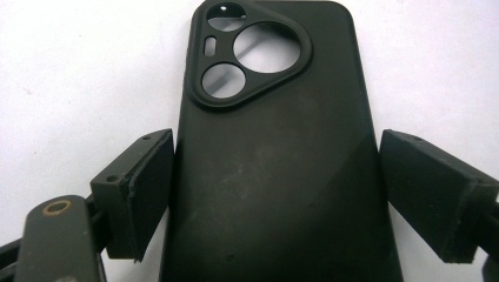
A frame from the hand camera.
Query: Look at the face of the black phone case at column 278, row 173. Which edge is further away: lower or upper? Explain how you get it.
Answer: Normal (right, down, forward): x=-0.02, y=-0.34, z=-0.94
Result: The upper edge
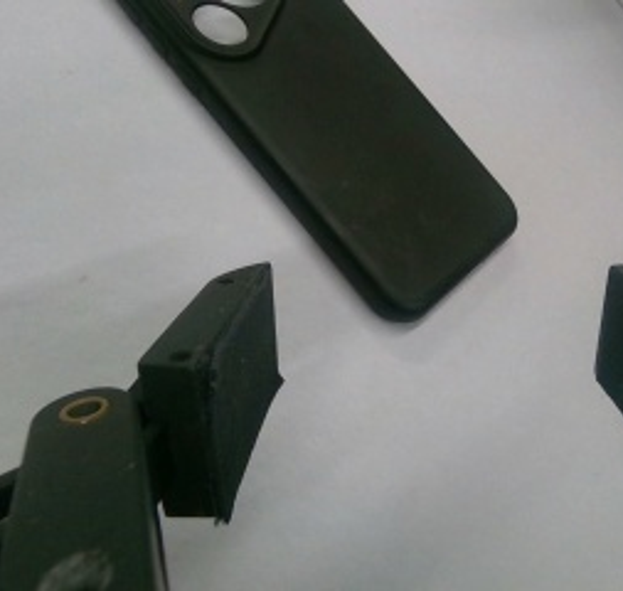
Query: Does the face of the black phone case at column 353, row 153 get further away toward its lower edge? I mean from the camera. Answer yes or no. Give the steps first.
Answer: Normal (right, down, forward): x=0.31, y=-0.36, z=-0.88
Result: No
